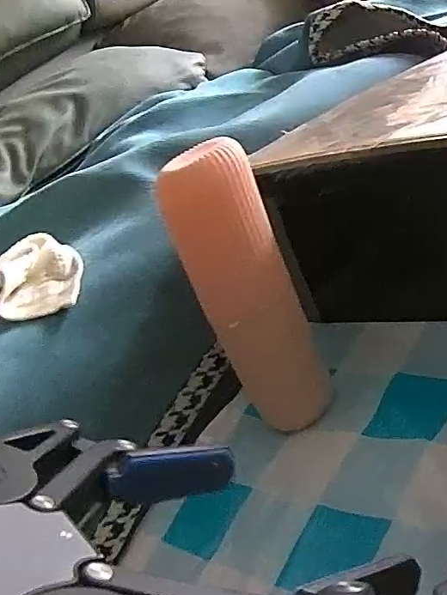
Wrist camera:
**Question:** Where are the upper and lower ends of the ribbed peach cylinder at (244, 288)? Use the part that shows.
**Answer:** (195, 145) and (306, 426)

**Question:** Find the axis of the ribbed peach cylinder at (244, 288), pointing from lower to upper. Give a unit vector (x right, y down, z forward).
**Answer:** [-0.40, -0.83, -0.38]

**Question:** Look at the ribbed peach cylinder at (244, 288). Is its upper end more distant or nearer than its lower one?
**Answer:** nearer

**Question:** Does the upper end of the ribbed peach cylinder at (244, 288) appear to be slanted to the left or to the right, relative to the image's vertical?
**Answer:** left

